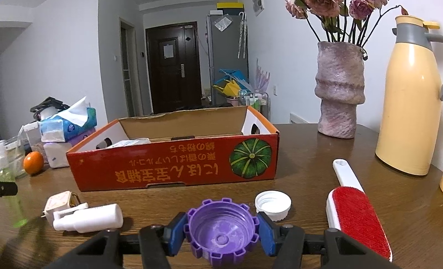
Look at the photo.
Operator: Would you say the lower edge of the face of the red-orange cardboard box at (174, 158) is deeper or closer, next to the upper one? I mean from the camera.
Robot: deeper
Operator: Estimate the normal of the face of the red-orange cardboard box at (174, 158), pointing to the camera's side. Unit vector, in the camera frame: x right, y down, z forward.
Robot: [0.06, 0.33, -0.94]
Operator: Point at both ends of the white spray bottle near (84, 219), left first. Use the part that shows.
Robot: (46, 222) and (122, 215)
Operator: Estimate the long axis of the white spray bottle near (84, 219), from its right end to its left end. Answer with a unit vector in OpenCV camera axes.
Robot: [-0.98, 0.13, -0.13]
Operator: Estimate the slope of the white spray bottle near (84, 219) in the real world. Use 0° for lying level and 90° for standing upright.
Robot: 2°
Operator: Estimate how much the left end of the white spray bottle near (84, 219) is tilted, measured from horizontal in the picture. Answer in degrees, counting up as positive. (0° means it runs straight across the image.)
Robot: -5
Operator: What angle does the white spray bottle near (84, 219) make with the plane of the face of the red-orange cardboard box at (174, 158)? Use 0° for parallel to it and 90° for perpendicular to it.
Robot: 6°
